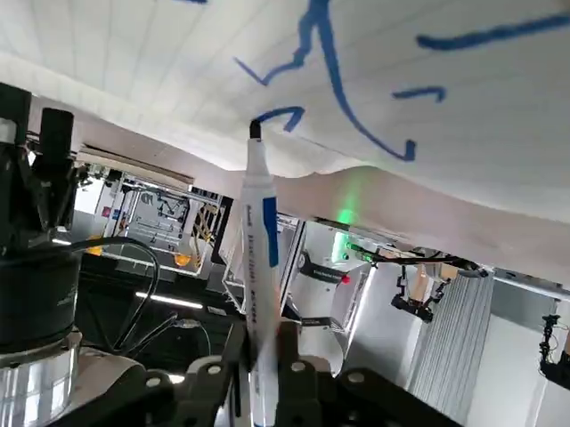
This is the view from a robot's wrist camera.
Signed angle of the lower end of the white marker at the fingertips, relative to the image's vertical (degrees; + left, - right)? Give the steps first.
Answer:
Ends: lower (x=266, y=426); upper (x=254, y=120)
Result: -2
